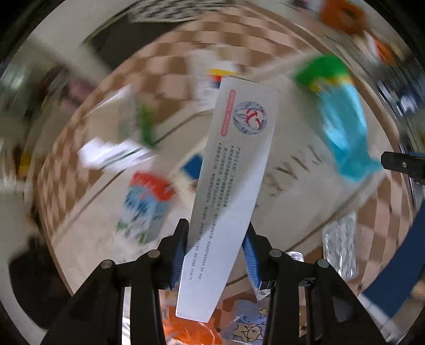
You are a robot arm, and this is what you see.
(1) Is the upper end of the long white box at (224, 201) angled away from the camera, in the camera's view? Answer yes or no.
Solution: No.
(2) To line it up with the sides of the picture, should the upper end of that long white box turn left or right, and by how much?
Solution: Turn it left by 13 degrees.
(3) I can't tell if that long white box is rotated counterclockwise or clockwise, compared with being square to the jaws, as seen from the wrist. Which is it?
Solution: Clockwise.
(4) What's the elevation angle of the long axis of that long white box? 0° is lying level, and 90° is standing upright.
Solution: 10 degrees.
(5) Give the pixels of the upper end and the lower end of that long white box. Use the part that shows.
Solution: (249, 79) and (193, 321)
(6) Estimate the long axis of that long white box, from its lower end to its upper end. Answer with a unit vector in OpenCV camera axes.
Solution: (0.21, -0.97, -0.09)
